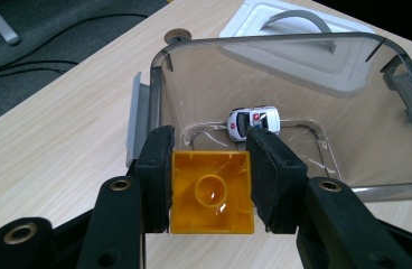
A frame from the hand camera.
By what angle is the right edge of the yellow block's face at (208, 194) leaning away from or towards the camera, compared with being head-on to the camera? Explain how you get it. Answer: Normal (right, down, forward): [0.11, -0.30, -0.95]
Result: 7 deg away.
